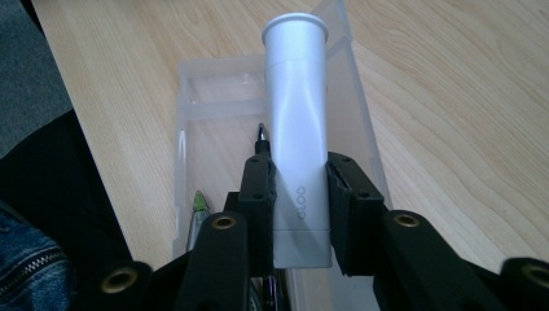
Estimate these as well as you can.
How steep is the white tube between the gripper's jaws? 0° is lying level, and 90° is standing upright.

13°.

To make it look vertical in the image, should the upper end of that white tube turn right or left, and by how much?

Turn it 3° right.

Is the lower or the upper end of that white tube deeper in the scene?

The upper end.

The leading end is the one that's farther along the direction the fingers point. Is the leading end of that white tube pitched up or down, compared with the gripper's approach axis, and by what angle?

64° up.

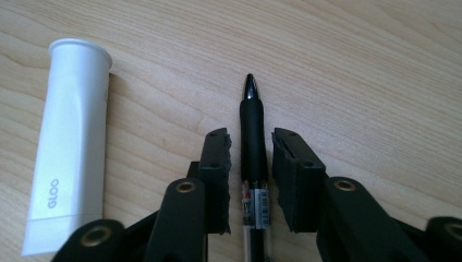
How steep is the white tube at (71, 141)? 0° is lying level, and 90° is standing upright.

1°.

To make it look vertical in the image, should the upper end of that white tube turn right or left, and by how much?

Turn it 7° left.

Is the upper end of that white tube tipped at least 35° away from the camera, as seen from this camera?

No.

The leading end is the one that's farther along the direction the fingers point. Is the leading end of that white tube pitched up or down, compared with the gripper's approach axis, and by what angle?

53° up.

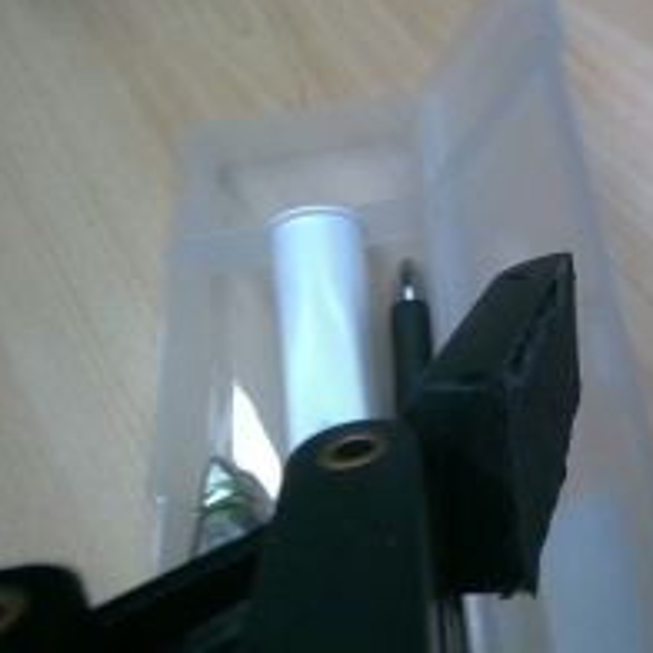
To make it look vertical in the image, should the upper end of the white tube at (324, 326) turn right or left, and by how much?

Turn it 5° right.

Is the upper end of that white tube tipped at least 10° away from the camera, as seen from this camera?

Yes.

